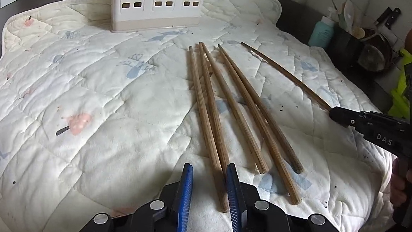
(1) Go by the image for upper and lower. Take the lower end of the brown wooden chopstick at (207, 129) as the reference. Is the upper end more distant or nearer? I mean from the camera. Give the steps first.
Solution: Ends: upper (189, 46); lower (226, 212)
Axis, lower to upper (right, down, forward): (-0.16, -0.71, 0.68)
Result: more distant
